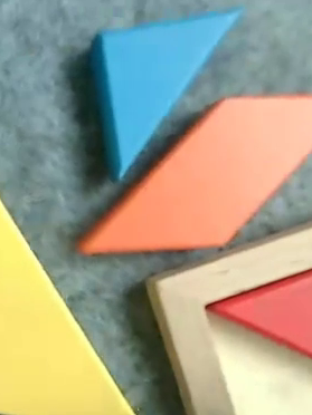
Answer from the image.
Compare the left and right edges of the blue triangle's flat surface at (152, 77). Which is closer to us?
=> The left edge.
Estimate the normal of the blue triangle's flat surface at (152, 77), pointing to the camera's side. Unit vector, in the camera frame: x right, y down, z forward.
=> x=0.29, y=0.03, z=-0.96
